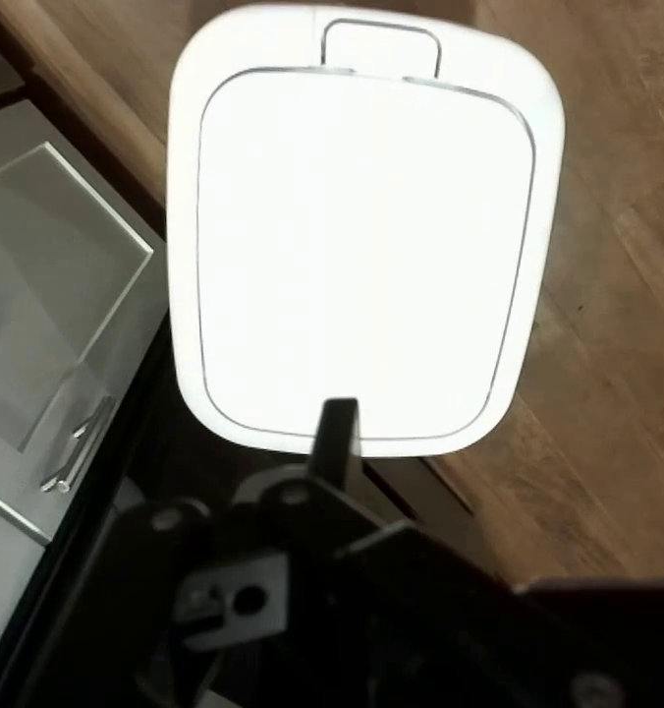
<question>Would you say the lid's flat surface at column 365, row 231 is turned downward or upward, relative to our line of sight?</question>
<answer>down</answer>
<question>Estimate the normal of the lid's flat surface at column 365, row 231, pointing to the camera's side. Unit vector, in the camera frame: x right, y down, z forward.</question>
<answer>x=-0.02, y=0.45, z=-0.89</answer>
